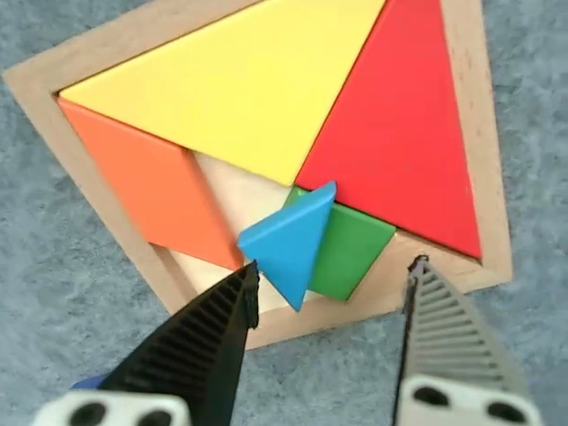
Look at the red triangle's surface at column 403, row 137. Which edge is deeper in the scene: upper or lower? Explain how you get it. Normal (right, down, forward): x=0.00, y=0.51, z=-0.86
Result: lower
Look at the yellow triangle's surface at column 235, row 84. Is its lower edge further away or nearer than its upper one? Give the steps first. Normal (right, down, forward): x=-0.03, y=0.50, z=-0.86
Result: further away
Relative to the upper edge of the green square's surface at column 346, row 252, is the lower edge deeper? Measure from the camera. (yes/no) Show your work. Normal (right, down, forward): x=-0.04, y=0.52, z=-0.85
Result: yes
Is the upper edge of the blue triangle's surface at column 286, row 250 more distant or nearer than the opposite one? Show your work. Normal (right, down, forward): x=-0.17, y=0.42, z=-0.89
Result: nearer
